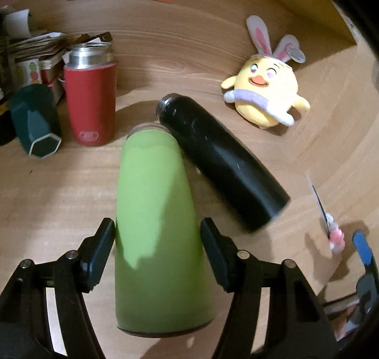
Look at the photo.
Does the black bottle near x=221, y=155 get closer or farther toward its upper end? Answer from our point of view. Farther
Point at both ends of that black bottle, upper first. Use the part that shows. x=162, y=98 and x=272, y=219
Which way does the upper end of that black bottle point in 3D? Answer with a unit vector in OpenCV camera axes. x=-0.58, y=-0.75, z=0.32
